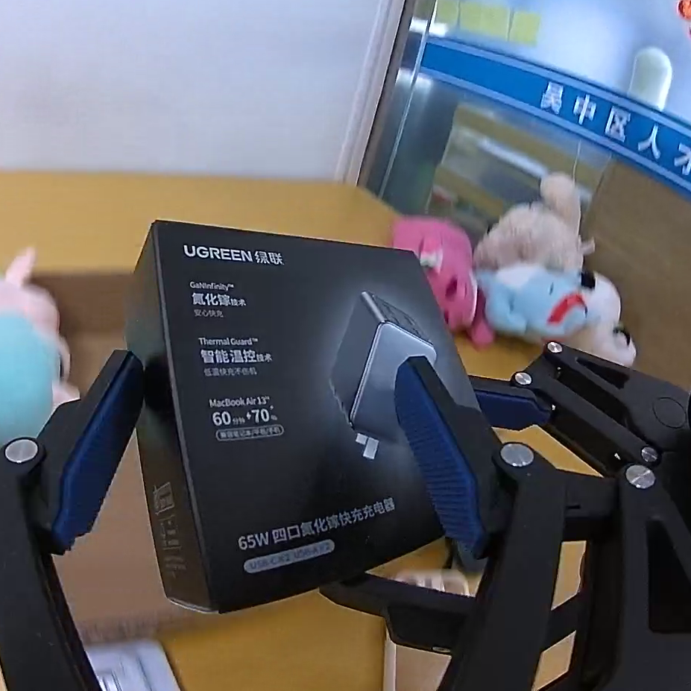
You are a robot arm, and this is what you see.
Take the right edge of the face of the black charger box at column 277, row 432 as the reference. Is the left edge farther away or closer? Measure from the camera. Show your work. Normal (right, down, forward): [0.56, -0.34, -0.75]
Result: closer
